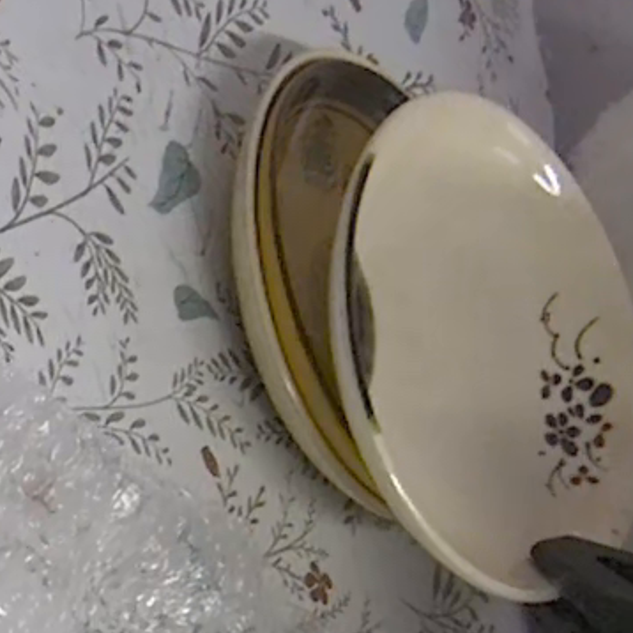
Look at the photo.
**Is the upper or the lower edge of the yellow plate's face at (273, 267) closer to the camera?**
lower

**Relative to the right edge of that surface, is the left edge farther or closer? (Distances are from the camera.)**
closer

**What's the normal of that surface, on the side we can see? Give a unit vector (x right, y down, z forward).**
(0.86, -0.33, -0.38)

